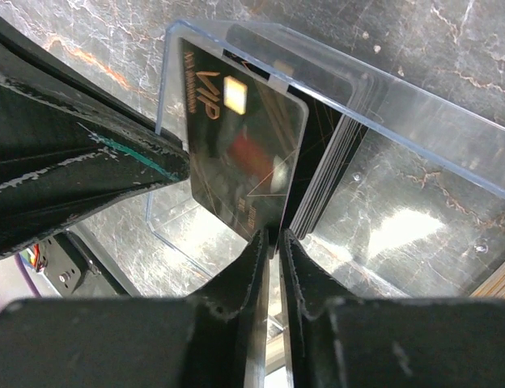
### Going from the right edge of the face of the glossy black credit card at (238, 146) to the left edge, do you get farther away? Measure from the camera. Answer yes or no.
yes

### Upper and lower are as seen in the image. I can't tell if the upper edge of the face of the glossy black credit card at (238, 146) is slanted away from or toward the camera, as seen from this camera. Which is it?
toward

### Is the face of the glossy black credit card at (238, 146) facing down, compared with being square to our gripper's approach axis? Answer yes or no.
no

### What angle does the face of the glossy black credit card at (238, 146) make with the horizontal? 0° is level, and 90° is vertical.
9°

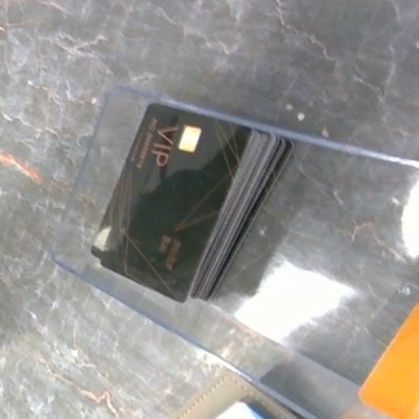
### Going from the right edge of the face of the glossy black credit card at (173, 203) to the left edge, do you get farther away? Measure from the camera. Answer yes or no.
yes

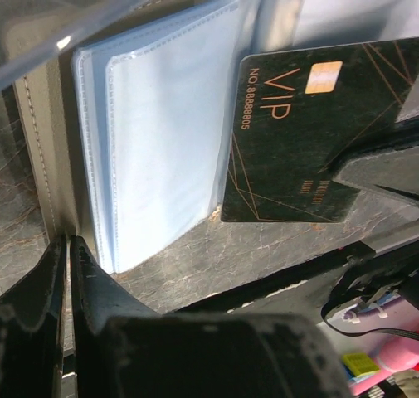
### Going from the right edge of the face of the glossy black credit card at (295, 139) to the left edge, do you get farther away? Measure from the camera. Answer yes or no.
no

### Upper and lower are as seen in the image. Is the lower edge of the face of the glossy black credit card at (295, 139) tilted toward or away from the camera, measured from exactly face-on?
away

